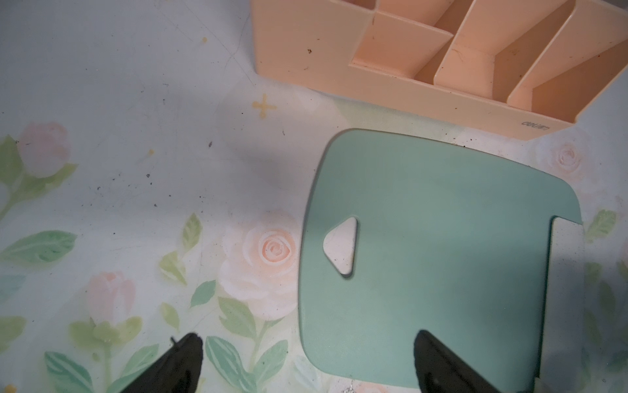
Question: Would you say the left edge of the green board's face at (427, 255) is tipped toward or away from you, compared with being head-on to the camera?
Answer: Toward me

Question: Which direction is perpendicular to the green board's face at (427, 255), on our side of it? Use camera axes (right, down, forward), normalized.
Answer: x=0.17, y=-0.07, z=-0.98

